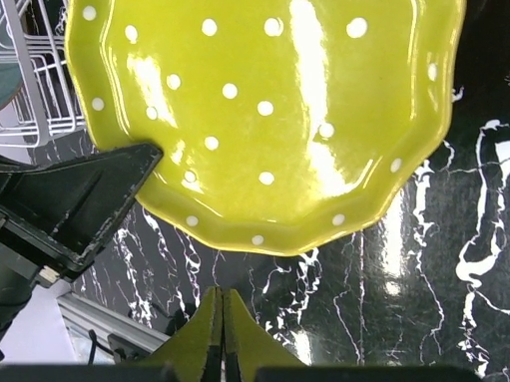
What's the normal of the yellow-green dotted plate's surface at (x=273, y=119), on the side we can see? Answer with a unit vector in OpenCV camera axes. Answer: x=-0.38, y=0.32, z=-0.87
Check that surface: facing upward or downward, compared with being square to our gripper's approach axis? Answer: Up
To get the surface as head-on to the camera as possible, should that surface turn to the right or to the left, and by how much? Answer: Turn it right by 20 degrees
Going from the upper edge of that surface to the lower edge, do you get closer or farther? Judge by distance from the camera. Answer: Farther
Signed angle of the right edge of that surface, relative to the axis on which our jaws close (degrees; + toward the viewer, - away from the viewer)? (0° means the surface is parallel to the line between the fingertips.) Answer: 26
